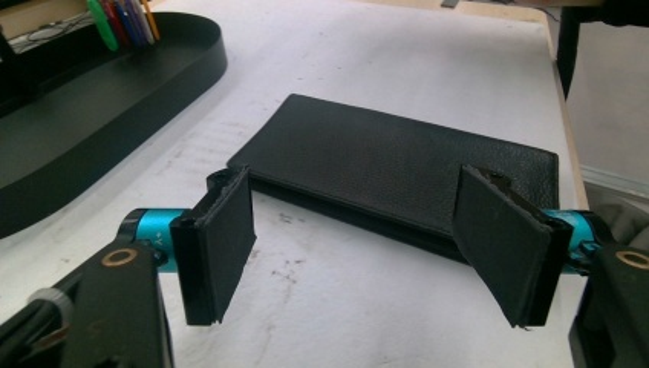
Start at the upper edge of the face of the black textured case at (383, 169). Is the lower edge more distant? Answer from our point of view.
no
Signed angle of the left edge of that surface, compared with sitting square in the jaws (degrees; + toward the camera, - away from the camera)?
0
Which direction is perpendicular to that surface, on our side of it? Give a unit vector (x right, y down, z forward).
[-0.01, -0.68, -0.73]
